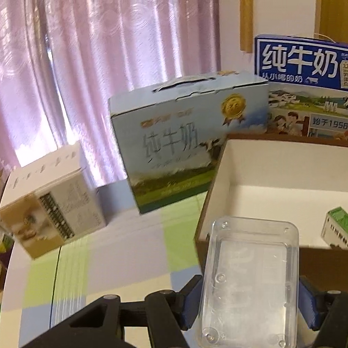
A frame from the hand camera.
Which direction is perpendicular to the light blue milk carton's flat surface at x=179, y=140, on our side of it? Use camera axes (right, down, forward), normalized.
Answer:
[0.28, 0.51, -0.82]
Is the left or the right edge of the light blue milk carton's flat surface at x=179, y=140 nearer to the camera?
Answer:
The left edge
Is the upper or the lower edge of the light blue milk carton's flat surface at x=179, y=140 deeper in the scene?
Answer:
The lower edge
